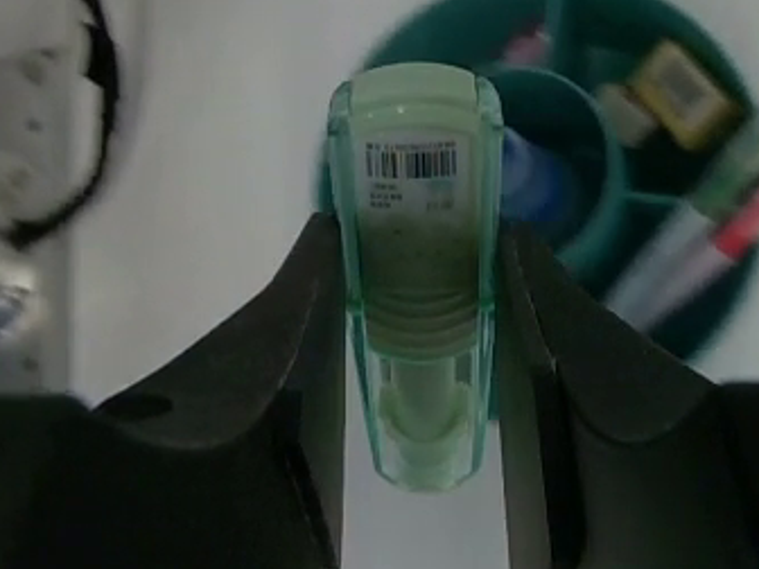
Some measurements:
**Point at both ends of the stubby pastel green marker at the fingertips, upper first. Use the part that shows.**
column 412, row 64 and column 428, row 491

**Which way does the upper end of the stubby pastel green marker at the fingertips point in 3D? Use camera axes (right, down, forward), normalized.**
(-0.06, -0.81, -0.59)

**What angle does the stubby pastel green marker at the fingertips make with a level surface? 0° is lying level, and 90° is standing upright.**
41 degrees

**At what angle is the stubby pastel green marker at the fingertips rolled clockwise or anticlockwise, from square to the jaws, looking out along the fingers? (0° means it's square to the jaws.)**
1 degree anticlockwise

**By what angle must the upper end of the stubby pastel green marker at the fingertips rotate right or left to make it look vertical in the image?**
Turn it 2 degrees right

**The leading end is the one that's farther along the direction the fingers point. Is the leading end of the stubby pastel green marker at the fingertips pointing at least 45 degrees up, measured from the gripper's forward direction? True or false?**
True

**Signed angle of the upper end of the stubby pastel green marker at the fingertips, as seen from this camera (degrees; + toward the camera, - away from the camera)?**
37

